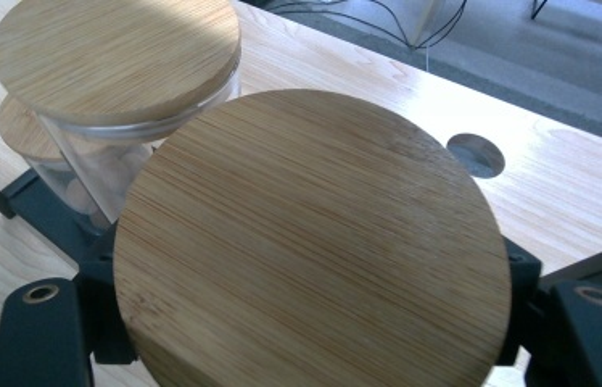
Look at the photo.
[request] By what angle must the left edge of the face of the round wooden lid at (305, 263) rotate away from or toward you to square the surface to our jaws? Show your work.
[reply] Normal (right, down, forward): x=0.05, y=-0.40, z=-0.91
Line between the fingertips: x=0.99, y=0.01, z=0.12
Result: Turn it toward me by 3°.
